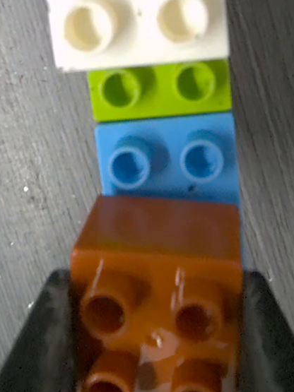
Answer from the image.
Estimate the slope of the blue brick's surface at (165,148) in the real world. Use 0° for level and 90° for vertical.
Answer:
5 degrees
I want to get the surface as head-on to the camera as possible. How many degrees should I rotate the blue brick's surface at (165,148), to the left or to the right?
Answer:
Turn it right by 6 degrees
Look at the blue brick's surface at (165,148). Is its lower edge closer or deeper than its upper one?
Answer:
Deeper
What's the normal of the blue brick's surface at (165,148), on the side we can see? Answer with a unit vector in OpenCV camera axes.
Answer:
(-0.12, 0.51, -0.85)
